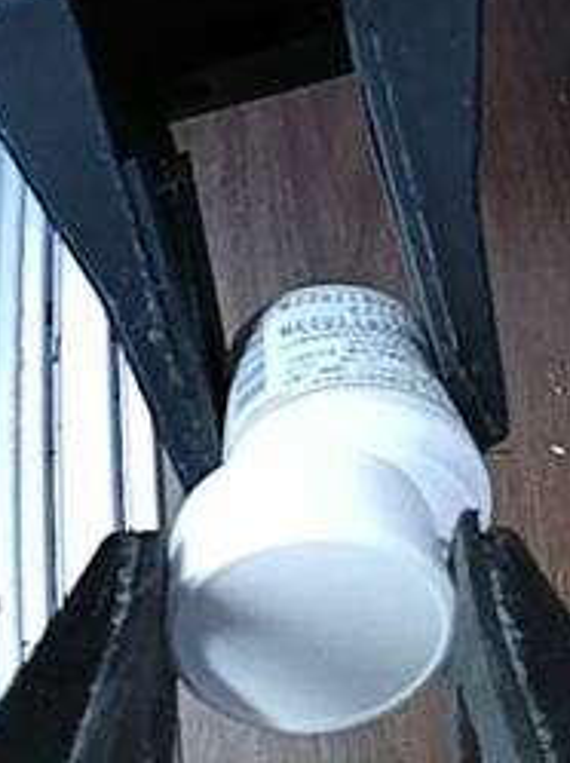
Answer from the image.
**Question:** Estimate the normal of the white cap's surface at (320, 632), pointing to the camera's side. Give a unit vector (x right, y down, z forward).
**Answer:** x=0.01, y=0.43, z=-0.90

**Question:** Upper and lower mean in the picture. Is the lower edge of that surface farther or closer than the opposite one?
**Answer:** farther

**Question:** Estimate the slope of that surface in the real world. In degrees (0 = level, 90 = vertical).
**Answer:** 41°

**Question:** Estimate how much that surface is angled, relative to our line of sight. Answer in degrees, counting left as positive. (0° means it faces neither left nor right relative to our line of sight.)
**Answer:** -3

